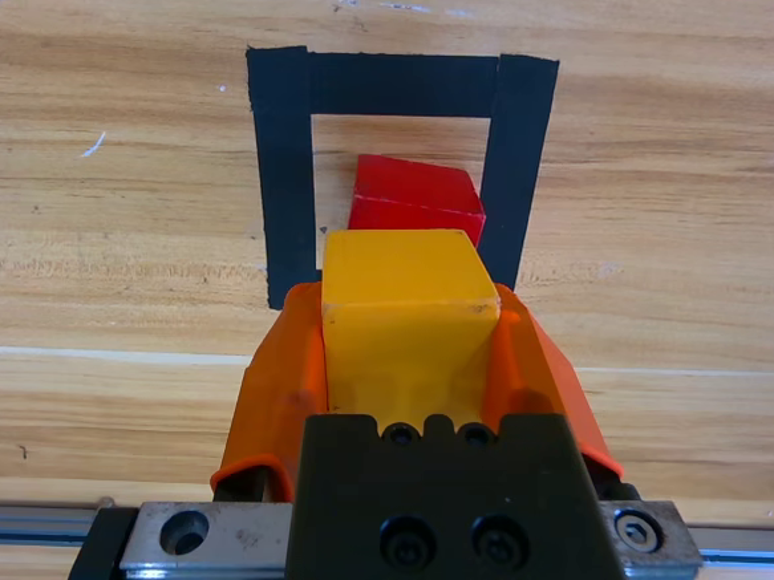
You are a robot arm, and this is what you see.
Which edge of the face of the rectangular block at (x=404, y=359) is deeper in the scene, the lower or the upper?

The lower edge.

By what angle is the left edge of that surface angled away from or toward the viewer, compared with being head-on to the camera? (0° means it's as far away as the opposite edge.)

Toward the viewer by 5 degrees.

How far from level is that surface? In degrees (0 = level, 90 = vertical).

3 degrees.

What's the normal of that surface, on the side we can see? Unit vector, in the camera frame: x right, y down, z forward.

(0.04, 0.51, -0.86)

